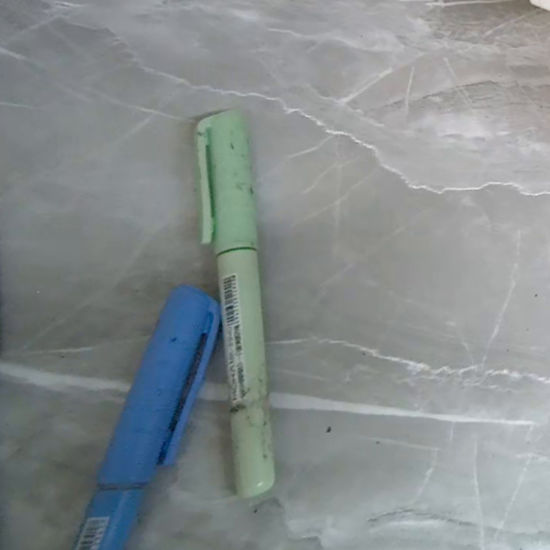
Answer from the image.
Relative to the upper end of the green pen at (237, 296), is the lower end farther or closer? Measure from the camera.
closer
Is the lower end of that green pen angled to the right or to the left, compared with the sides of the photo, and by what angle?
right by 6°
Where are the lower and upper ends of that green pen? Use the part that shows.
(260, 494) and (217, 110)
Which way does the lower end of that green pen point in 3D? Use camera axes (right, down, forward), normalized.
x=0.16, y=0.95, z=-0.26
